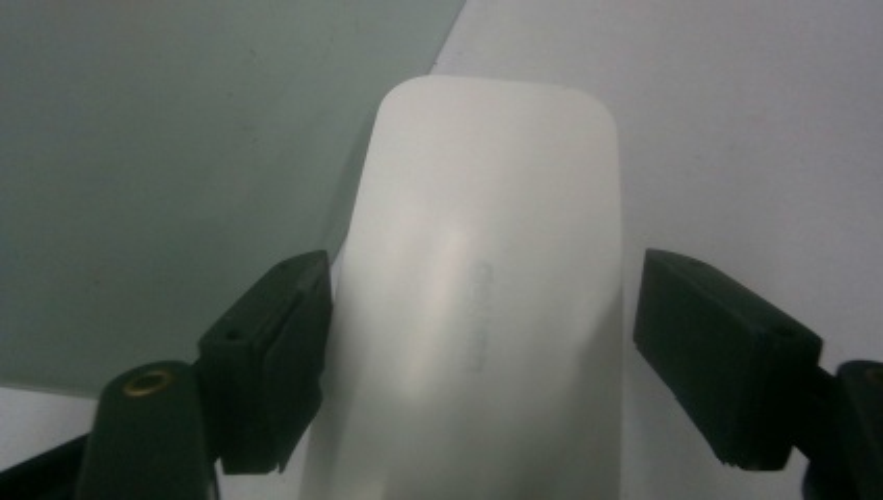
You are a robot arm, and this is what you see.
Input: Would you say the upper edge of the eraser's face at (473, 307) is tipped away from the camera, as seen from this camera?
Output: yes
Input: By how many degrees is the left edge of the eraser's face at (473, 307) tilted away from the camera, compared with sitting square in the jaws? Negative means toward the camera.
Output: 0
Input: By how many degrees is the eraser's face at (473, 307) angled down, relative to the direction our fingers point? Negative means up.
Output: -33
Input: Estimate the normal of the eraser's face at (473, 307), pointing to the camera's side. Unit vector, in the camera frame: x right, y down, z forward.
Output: [0.00, -0.27, -0.96]
